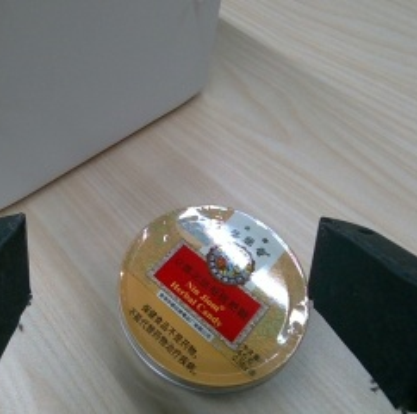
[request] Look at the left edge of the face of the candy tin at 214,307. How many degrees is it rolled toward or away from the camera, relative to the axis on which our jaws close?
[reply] 3° away
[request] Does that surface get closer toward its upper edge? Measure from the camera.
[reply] no
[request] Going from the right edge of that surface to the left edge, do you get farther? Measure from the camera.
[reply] no
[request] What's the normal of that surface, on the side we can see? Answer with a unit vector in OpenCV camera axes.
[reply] (0.12, -0.54, -0.83)
